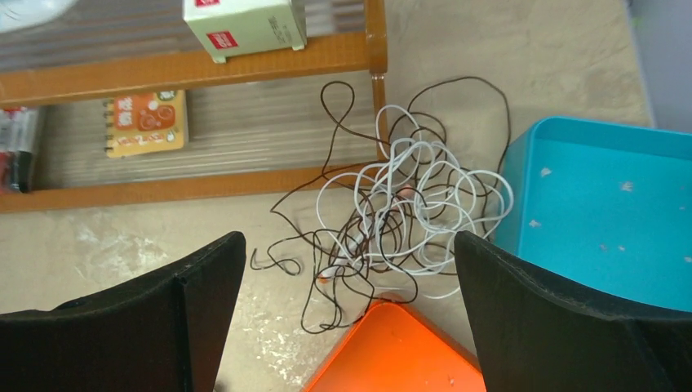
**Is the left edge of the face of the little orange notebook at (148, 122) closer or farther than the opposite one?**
Farther.

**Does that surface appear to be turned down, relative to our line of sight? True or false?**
False.

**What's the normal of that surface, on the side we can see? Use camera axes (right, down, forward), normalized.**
(-0.07, -0.17, -0.98)

